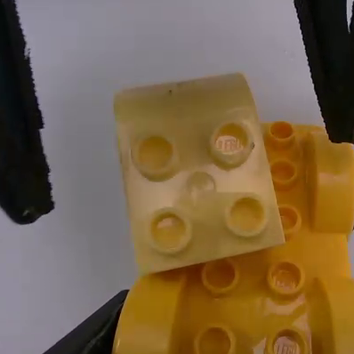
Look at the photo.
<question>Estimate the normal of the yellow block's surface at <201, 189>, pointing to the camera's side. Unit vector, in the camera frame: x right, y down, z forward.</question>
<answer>(-0.17, -0.19, -0.97)</answer>
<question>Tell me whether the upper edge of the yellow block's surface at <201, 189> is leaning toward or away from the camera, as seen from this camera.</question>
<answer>away from the camera</answer>
